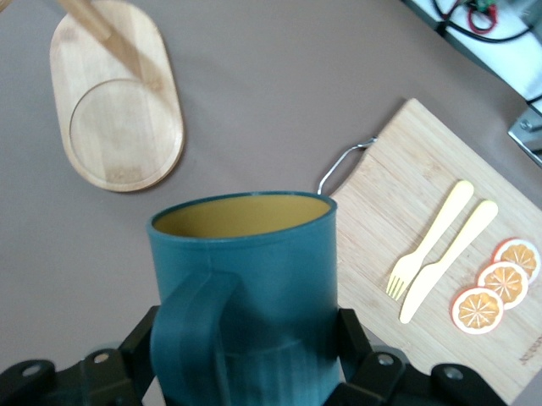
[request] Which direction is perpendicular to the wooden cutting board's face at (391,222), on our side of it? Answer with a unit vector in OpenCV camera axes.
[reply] x=0.03, y=0.01, z=-1.00
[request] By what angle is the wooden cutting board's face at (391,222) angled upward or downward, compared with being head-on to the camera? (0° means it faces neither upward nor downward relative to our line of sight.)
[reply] 4 degrees down
